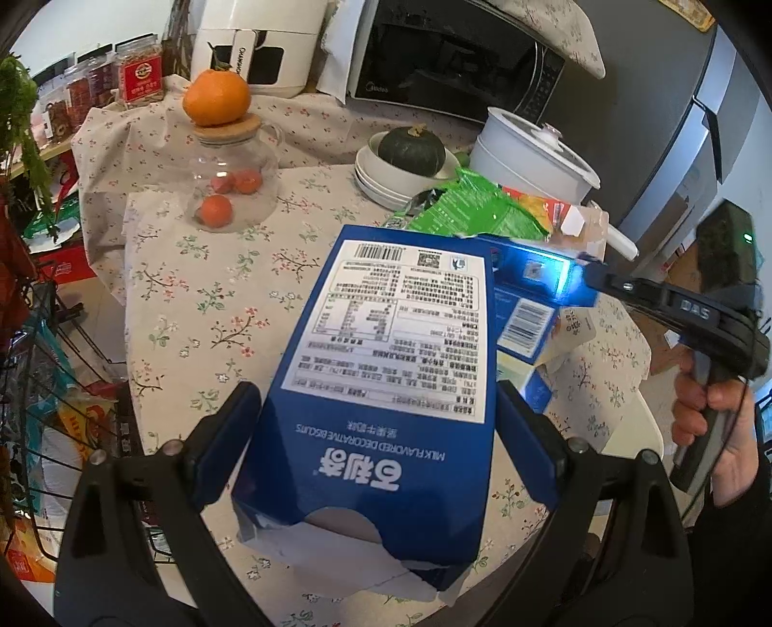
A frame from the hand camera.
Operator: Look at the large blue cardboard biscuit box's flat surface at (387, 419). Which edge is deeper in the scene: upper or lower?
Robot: upper
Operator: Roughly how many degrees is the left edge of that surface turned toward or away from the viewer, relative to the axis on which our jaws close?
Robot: 3° away
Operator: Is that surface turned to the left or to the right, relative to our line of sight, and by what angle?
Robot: 0°
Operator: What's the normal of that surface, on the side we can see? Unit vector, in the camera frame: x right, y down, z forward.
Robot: [0.00, -0.63, -0.77]
